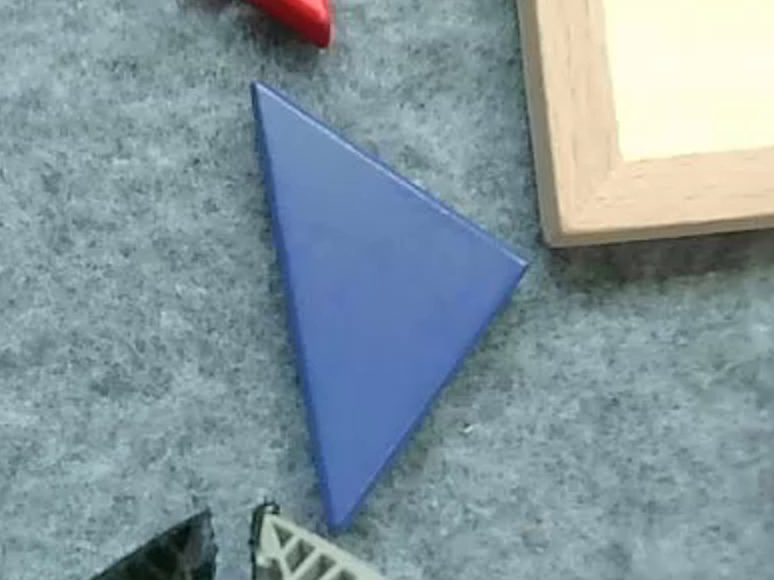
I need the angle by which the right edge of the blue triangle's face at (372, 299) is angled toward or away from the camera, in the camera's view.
Away by 4°
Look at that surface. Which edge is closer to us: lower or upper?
Lower
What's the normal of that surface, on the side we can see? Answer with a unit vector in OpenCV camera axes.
(0.08, -0.17, -0.98)
